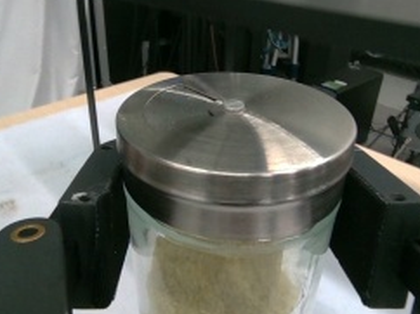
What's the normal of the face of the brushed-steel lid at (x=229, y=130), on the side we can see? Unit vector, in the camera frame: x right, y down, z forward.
(0.03, -0.85, -0.53)
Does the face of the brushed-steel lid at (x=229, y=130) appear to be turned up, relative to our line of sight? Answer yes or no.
Yes.
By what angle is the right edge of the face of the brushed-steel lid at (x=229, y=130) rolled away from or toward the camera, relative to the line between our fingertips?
0 degrees.
